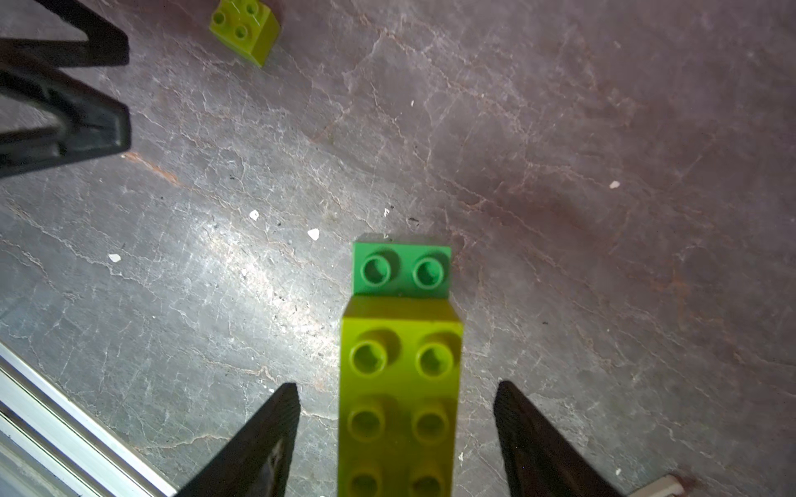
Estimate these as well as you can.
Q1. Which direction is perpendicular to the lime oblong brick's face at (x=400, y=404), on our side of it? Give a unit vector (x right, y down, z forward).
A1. x=0.04, y=0.06, z=-1.00

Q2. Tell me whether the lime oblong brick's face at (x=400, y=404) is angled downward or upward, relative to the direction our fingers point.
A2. Up

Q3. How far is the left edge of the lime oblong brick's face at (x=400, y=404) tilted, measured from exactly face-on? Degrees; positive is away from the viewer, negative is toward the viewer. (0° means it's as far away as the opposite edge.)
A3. -3

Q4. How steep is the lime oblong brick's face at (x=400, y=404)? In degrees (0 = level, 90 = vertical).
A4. 3 degrees

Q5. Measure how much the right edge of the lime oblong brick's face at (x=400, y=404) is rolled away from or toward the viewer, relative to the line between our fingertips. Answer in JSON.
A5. {"direction": "away", "degrees": 2}

